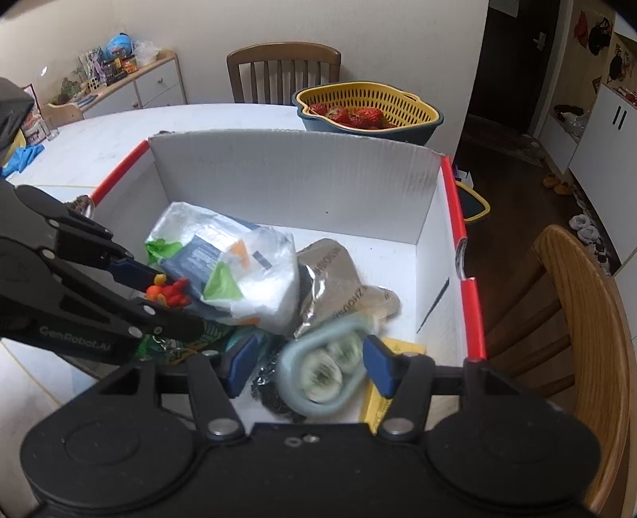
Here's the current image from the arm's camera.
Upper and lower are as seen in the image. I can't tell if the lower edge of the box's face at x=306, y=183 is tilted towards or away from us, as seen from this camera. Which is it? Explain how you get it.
Normal (right, down, forward): (-0.18, 0.73, -0.65)
Result: Away
